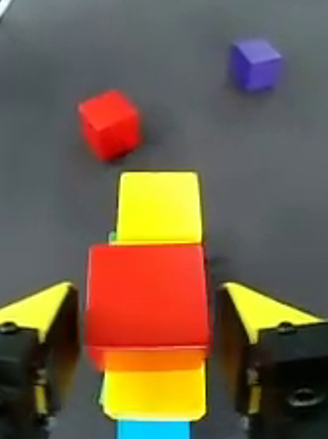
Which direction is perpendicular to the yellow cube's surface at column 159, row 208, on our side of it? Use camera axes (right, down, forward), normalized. (0.00, -0.52, -0.86)
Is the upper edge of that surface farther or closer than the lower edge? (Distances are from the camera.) farther
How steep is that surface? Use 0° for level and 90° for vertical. 1 degree
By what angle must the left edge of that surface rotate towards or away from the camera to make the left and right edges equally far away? turn it 1 degree towards the camera
